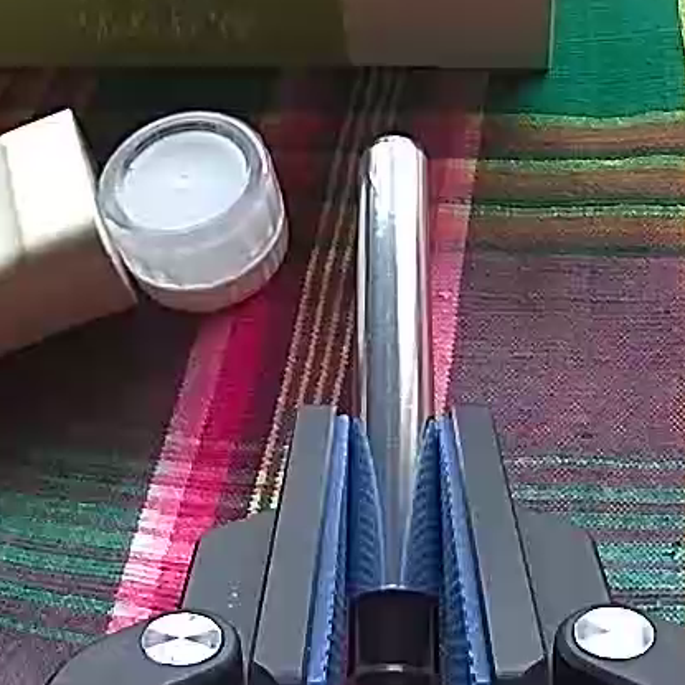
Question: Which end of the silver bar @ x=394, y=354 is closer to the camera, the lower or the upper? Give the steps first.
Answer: Ends: upper x=393, y=136; lower x=395, y=571
Axis, lower to upper (right, down, forward): x=0.02, y=-0.88, z=0.47
Result: Lower.

